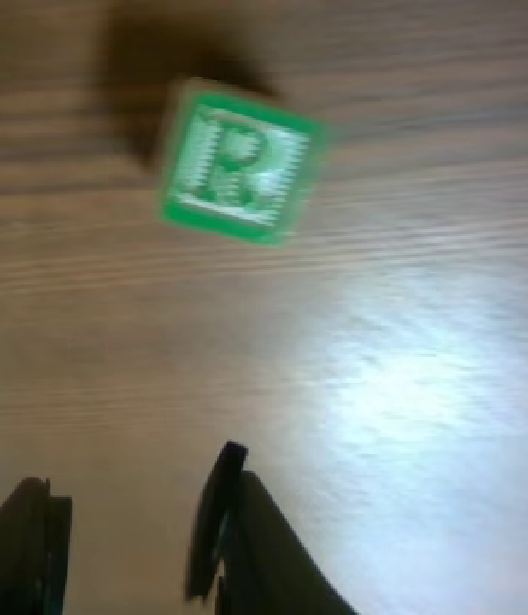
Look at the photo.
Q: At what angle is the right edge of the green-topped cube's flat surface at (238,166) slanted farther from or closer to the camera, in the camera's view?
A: 7 degrees farther
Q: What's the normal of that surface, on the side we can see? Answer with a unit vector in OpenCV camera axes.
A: [0.15, 0.37, -0.92]
